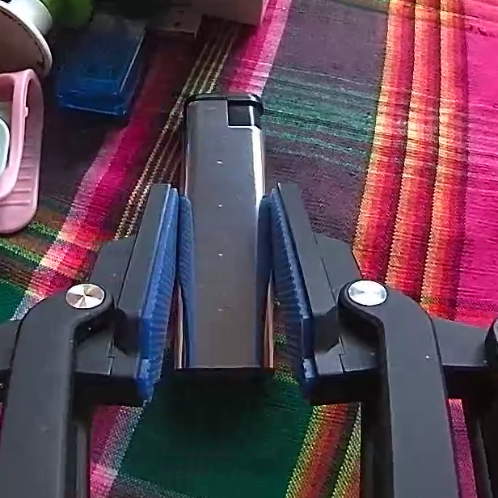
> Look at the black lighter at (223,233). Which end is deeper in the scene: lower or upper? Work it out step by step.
Ends: upper (221,94); lower (225,371)
Axis, lower to upper (right, down, forward): x=-0.04, y=-0.94, z=0.33
Result: The upper end.
